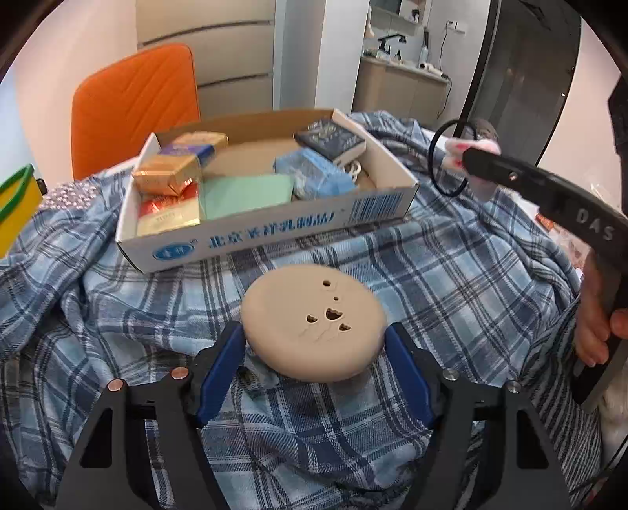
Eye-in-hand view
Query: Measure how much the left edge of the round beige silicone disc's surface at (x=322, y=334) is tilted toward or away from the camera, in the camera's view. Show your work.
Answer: Normal (right, down, forward): x=0.14, y=-0.77, z=-0.63
Result: toward the camera by 12 deg
